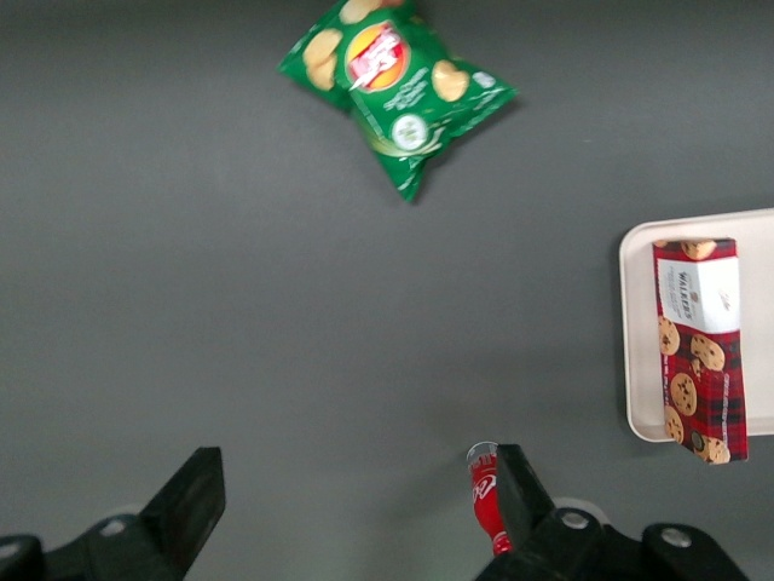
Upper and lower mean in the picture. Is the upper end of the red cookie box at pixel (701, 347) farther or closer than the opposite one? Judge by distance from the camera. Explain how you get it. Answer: Ends: upper (691, 238); lower (711, 463)
Axis, lower to upper (right, down, forward): x=-0.15, y=-0.98, z=-0.09
Result: Closer
